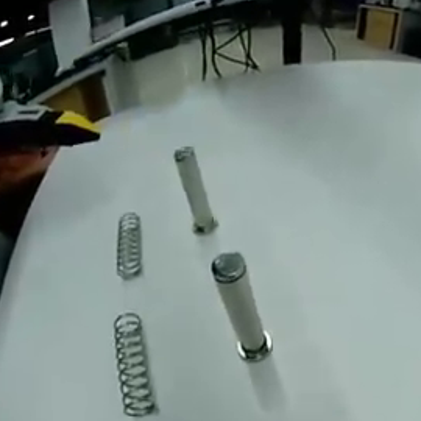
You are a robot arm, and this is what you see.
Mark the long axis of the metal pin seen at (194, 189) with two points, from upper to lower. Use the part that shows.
(182, 147) and (207, 232)

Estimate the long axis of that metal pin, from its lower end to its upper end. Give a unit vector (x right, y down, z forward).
x=-0.24, y=-0.77, z=-0.59

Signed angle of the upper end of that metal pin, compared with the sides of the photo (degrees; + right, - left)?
-16

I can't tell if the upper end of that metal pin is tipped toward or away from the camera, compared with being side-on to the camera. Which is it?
Toward the camera.

